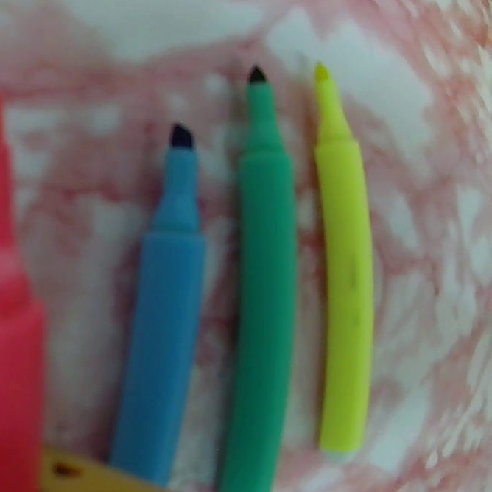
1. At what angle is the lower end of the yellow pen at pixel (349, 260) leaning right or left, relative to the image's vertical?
3 degrees right.
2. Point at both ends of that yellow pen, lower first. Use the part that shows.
(338, 457) and (318, 63)
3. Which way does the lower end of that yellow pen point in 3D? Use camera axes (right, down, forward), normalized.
[0.08, 1.00, -0.01]
